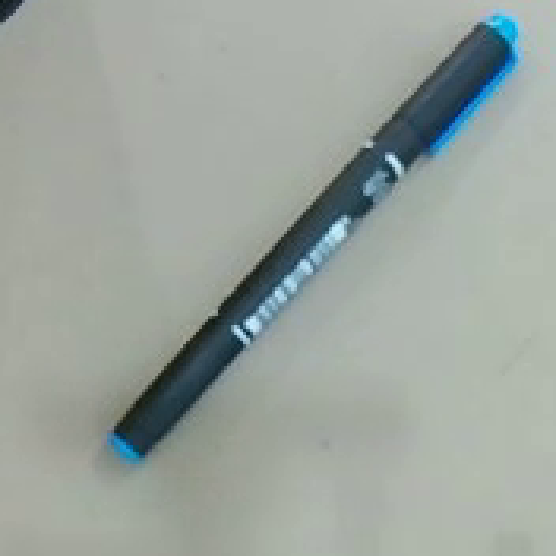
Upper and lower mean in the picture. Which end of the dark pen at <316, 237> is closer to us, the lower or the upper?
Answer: lower
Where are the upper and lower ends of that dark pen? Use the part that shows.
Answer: <517, 24> and <120, 454>
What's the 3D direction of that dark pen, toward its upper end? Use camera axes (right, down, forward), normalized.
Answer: (0.66, -0.72, 0.21)
